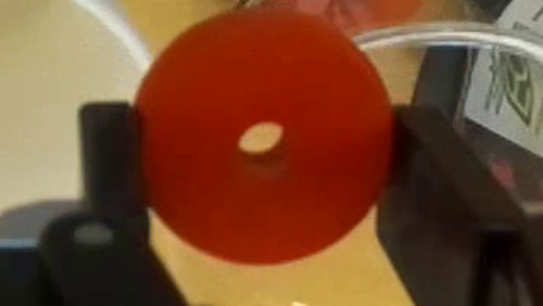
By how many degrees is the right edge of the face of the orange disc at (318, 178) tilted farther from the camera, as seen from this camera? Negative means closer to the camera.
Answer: 15
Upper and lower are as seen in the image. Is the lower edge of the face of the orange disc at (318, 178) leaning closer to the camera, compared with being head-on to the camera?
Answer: no
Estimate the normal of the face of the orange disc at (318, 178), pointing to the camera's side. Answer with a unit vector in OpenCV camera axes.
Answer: x=0.21, y=0.29, z=-0.93
